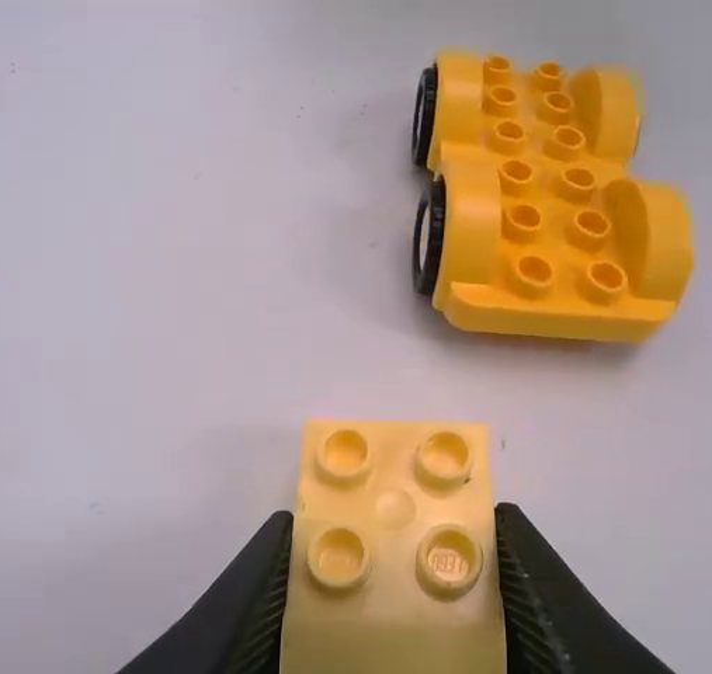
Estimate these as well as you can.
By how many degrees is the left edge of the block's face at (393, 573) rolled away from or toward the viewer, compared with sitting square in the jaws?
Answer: 1° toward
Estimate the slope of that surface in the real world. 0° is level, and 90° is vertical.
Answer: 6°
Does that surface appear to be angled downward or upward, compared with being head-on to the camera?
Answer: up
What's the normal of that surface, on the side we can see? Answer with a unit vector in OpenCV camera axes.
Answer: [-0.04, -0.55, -0.83]
